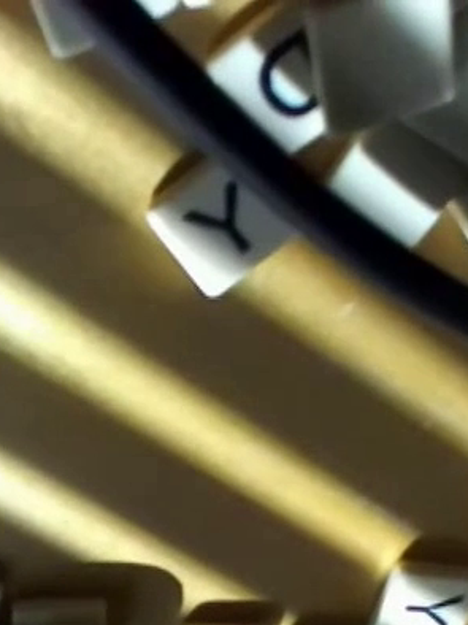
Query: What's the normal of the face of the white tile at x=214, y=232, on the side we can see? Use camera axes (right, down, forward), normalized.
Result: (0.10, 0.52, -0.85)
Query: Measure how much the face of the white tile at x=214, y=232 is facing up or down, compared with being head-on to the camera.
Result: 28 degrees down
